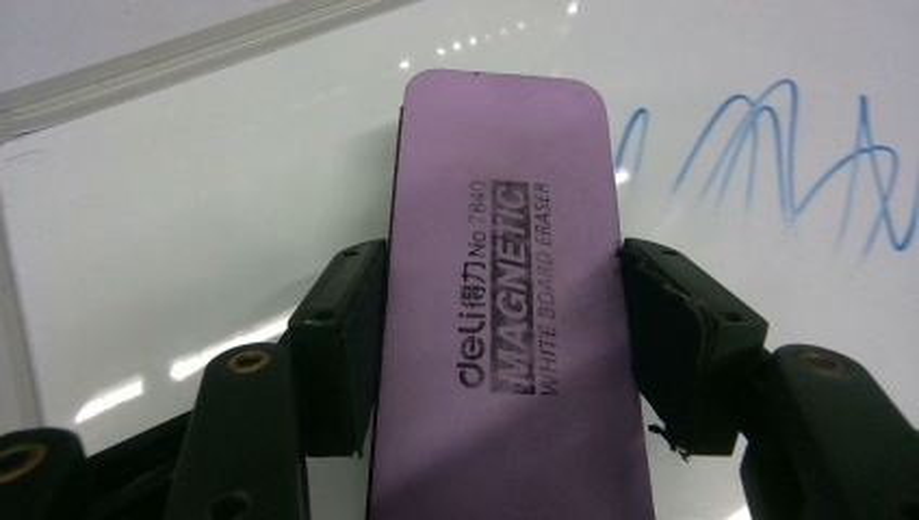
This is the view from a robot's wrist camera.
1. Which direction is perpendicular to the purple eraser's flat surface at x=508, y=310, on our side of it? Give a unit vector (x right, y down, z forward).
[0.07, -0.36, -0.93]
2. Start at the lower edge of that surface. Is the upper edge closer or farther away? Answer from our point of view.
farther away
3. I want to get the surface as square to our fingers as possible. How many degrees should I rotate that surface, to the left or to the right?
turn it left by 5 deg
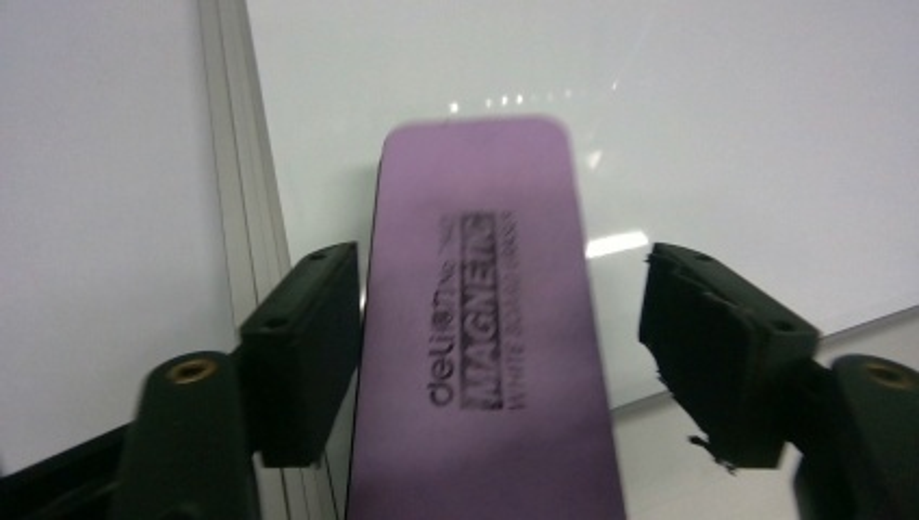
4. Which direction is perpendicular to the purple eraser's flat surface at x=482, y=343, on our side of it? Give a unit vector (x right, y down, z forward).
[-0.01, -0.48, -0.88]
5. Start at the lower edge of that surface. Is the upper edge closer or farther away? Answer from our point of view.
farther away
